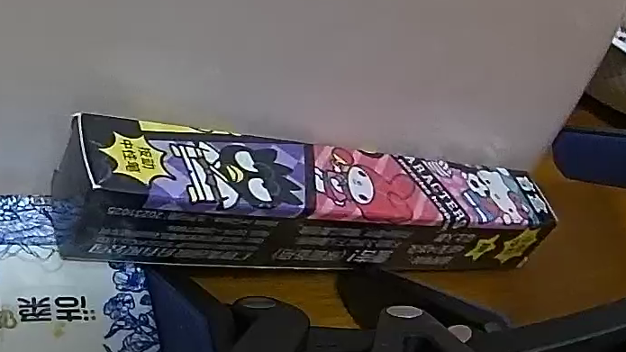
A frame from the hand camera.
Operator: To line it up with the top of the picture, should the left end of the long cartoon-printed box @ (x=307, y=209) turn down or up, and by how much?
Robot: turn it down by 5°
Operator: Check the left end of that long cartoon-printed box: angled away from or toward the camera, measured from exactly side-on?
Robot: toward the camera
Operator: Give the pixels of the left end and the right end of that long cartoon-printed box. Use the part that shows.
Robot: (x=52, y=183) and (x=554, y=225)
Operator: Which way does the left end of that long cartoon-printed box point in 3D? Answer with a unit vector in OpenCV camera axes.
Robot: x=-0.80, y=-0.10, z=-0.59
